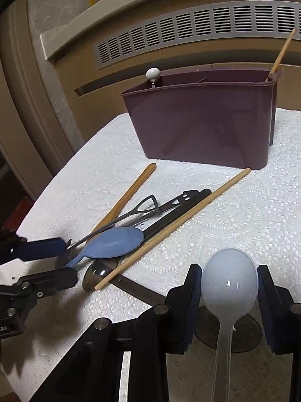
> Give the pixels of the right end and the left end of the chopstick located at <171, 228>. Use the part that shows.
<250, 169> and <95, 289>
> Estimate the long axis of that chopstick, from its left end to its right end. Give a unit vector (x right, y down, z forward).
(0.81, -0.56, 0.16)
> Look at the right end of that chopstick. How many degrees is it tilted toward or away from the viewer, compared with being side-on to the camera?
Away from the viewer by 12 degrees.
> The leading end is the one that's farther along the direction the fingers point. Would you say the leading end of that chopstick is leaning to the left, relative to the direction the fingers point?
No.
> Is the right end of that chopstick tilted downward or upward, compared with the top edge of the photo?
Upward.
